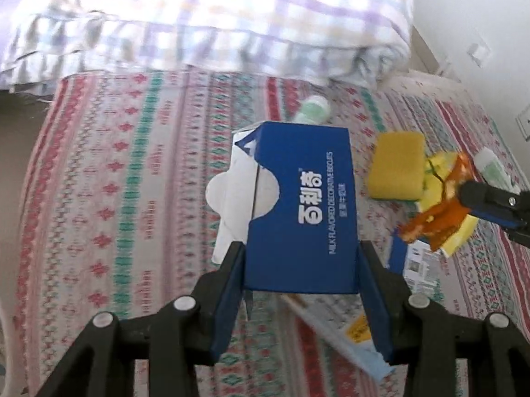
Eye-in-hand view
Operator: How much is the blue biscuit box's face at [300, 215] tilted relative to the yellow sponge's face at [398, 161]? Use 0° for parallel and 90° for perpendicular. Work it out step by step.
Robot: Normal (right, down, forward): x=-0.08, y=-0.43, z=-0.90
Other normal: x=-0.40, y=-0.59, z=-0.70
Result: 24 degrees
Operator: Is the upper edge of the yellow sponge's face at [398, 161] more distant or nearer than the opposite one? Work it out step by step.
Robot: Normal (right, down, forward): x=-0.40, y=-0.59, z=-0.70
Result: More distant
